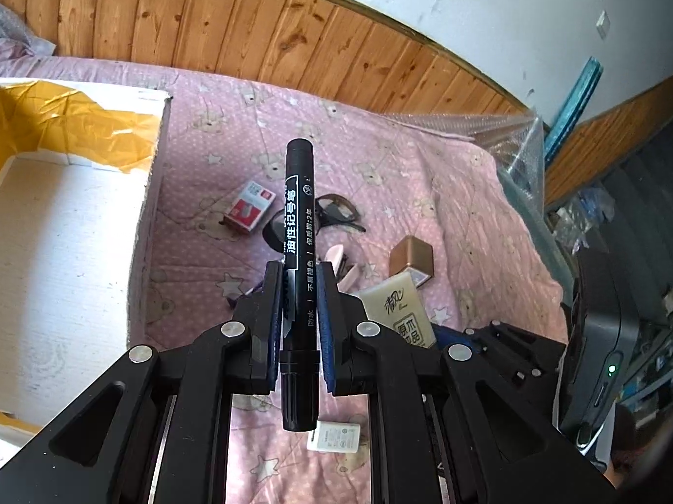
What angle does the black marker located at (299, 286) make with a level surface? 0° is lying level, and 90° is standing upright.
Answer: 13 deg
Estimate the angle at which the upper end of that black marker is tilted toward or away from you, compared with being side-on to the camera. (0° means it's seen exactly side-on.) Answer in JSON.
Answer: {"direction": "away", "degrees": 16}
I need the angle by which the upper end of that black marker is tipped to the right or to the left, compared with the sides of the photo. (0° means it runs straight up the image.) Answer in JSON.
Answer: {"direction": "none", "degrees": 0}
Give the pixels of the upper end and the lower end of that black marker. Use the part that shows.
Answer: (300, 139) and (299, 430)
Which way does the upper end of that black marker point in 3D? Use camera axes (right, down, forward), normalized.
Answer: [-0.05, -0.94, 0.32]
